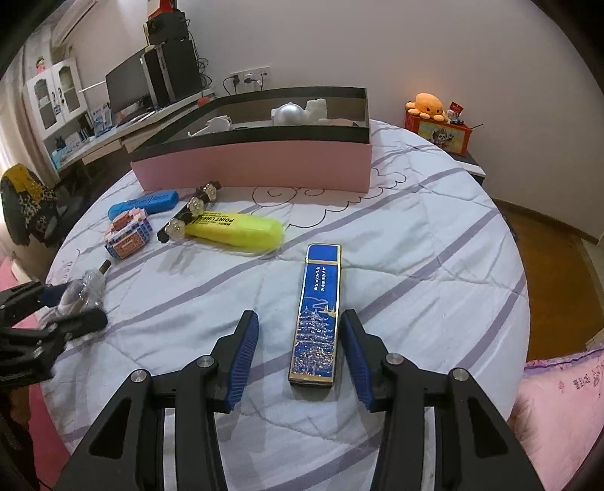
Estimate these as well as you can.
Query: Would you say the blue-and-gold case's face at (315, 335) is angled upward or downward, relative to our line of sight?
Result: up
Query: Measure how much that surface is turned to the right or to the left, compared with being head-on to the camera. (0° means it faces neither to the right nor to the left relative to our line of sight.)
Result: left by 2°
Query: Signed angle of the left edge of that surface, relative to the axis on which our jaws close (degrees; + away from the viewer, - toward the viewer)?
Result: 6
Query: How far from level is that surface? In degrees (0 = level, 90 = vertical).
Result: 2°
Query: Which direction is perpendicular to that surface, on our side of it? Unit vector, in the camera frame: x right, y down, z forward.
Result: x=-0.09, y=-0.67, z=-0.74
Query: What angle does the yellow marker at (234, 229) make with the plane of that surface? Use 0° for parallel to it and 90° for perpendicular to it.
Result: 0°
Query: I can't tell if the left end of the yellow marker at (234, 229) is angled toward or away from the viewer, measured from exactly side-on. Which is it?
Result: away
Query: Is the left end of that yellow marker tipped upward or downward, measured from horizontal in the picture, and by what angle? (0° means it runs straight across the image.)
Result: up by 10°
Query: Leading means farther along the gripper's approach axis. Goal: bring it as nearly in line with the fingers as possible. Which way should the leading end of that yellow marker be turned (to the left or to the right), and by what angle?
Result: turn it right by 70°
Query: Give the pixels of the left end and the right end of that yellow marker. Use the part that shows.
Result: (186, 221) and (282, 238)
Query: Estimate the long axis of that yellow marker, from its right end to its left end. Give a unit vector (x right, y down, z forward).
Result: x=-0.94, y=-0.19, z=0.29
